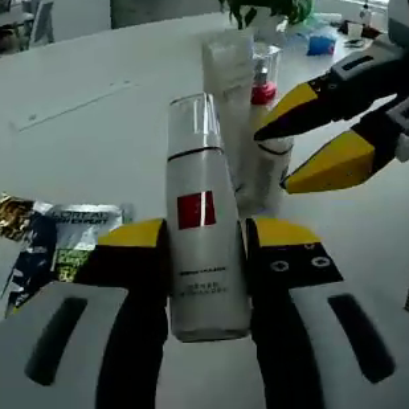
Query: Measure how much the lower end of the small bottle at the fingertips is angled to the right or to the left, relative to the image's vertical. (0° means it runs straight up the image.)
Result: 5 deg right
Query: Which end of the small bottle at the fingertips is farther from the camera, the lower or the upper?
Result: Upper
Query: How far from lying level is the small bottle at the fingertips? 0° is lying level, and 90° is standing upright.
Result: 16 deg
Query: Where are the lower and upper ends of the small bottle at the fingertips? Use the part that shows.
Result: <213, 340> and <193, 94>
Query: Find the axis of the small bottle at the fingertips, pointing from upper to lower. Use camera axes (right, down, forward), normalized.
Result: [0.07, 0.89, -0.45]
